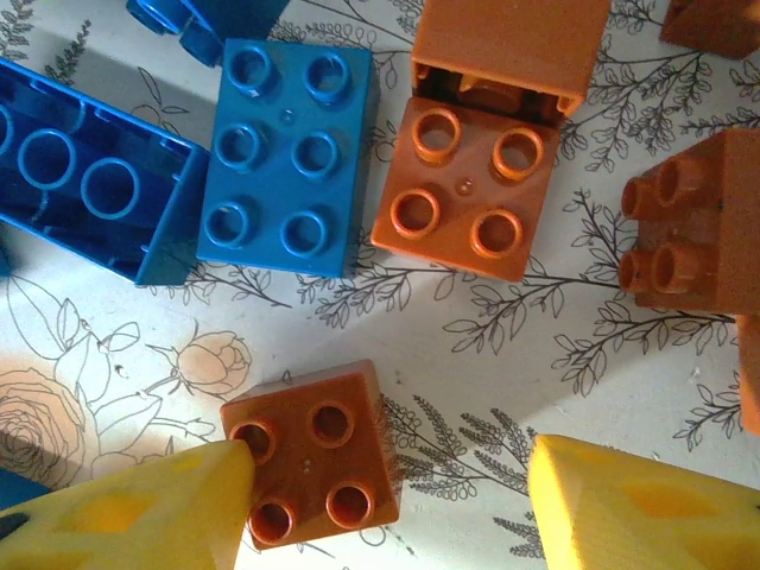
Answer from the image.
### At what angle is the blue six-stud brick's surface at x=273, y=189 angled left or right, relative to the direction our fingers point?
left by 5°

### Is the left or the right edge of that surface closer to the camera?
right

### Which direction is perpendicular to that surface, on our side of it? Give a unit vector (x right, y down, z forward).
[-0.09, -0.03, -1.00]

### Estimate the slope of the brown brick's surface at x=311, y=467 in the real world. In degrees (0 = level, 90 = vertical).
1°

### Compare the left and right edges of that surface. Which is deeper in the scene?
left

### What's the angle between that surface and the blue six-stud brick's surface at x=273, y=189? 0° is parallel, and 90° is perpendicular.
1°

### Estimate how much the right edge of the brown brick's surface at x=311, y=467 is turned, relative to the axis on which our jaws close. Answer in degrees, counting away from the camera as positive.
-4

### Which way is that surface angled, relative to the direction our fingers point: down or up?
up

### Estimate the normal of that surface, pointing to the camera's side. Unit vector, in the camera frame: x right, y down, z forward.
[-0.08, -0.01, -1.00]

